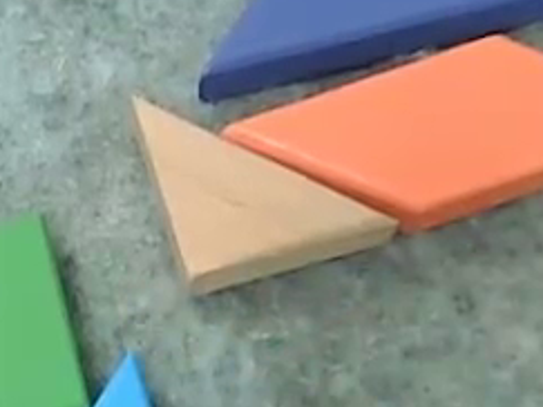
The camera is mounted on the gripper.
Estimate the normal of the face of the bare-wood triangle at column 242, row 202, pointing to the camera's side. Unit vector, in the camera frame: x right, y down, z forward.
[0.16, -0.57, -0.80]
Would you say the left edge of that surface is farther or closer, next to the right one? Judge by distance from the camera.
Closer
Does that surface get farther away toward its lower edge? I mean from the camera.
No
